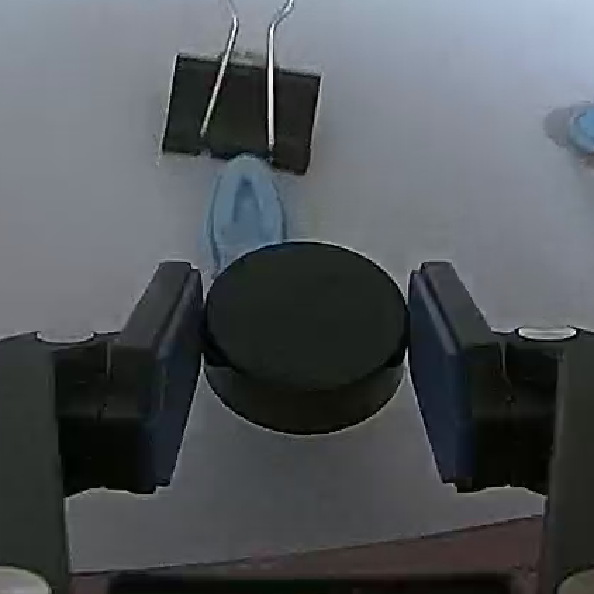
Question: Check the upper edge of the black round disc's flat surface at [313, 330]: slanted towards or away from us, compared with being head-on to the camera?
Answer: away

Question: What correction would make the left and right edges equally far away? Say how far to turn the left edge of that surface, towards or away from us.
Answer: turn it 4 degrees away from us

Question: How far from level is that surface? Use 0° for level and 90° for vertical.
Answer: 7 degrees

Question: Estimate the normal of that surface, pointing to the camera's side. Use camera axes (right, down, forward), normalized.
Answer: x=0.04, y=-0.68, z=-0.73

